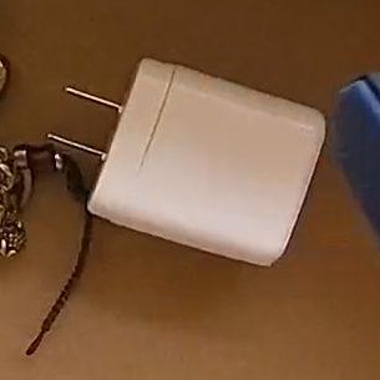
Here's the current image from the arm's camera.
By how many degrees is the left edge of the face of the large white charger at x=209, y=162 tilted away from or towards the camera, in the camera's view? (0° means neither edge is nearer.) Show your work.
Normal (right, down, forward): (0.10, 0.13, -0.99)
Result: Towards the camera by 7 degrees
